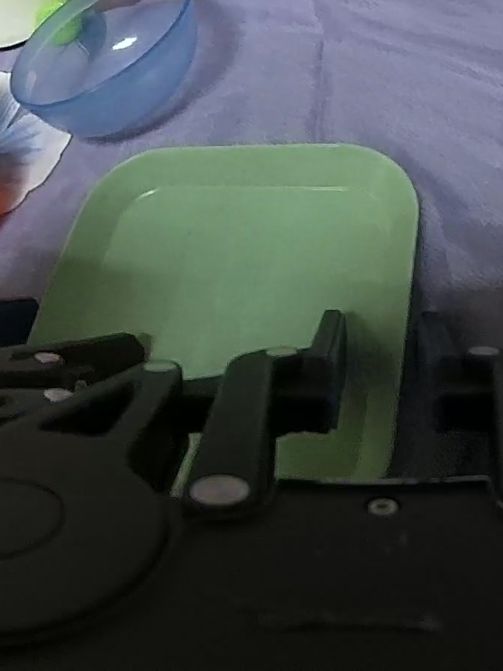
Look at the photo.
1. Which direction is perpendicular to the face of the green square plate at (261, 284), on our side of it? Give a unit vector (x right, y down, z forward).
x=-0.35, y=-0.37, z=-0.86
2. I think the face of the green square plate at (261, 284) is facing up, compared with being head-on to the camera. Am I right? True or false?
True
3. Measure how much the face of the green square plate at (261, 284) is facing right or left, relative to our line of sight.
22 deg left
